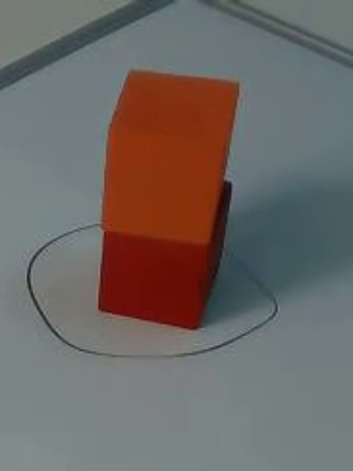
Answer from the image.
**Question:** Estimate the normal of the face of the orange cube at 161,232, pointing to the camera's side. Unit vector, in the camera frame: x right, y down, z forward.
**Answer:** (-0.19, 0.60, -0.78)

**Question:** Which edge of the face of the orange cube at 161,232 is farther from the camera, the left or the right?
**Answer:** left

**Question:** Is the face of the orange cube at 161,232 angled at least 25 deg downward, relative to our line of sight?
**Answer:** yes

